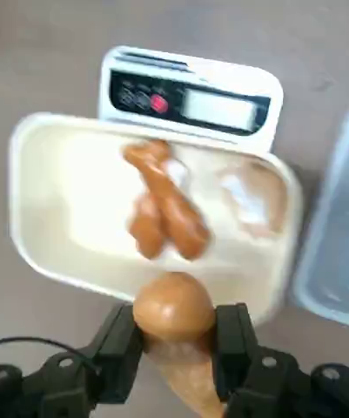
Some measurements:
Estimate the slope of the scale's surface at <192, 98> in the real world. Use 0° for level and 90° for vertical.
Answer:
2°
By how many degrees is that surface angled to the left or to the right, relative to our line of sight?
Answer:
15° left
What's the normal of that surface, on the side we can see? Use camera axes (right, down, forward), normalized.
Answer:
(-0.31, 0.22, -0.93)
